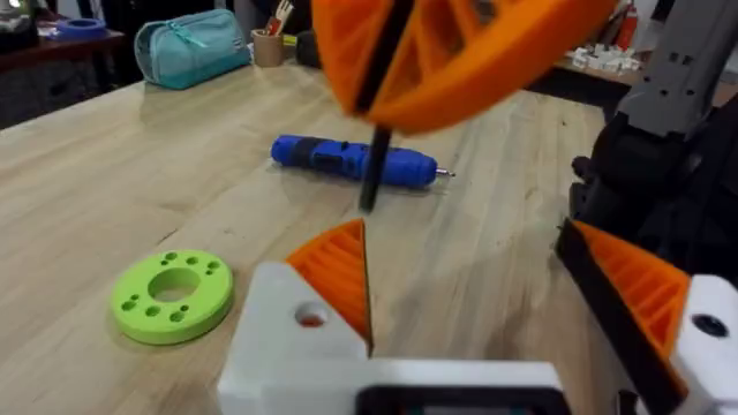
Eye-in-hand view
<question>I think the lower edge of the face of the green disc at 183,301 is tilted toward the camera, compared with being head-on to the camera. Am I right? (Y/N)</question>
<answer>Y</answer>
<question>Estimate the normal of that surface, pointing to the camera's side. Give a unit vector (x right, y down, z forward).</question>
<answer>[0.13, -0.81, -0.57]</answer>
